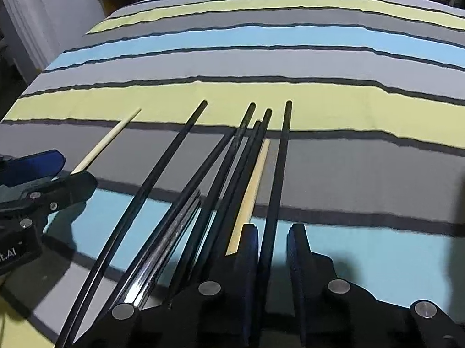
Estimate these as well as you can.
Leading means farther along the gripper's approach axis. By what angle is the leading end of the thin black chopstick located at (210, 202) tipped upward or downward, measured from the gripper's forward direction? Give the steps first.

Ends: upper (253, 103); lower (170, 303)
Axis, lower to upper (right, down, forward): x=0.33, y=-0.80, z=0.50
Fingers: x=0.12, y=-0.30, z=0.95
Result: Upward by 39 deg.

